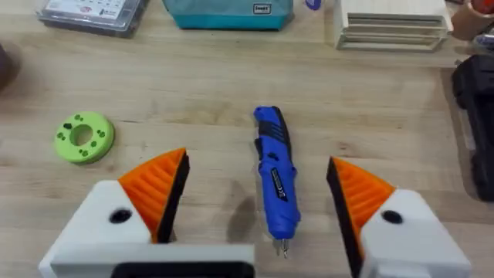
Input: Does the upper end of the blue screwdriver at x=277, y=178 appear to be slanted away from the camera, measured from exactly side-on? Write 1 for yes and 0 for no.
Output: 1
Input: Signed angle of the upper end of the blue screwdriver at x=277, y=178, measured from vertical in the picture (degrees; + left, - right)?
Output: 6
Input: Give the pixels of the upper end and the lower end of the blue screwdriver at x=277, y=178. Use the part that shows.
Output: x=269, y=105 and x=285, y=257
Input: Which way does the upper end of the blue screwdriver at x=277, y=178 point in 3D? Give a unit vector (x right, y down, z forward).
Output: x=-0.06, y=-0.92, z=0.40
